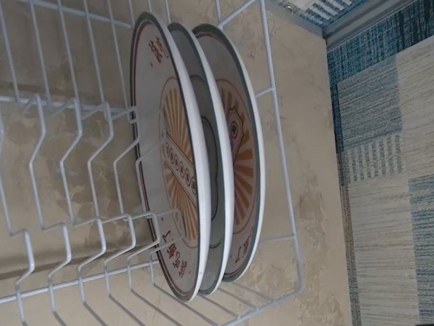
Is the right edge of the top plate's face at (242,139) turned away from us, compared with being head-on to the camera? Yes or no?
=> No
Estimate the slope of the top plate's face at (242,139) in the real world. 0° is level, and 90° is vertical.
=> 86°
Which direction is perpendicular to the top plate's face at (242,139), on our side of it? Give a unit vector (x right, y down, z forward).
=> (-0.76, -0.01, -0.65)
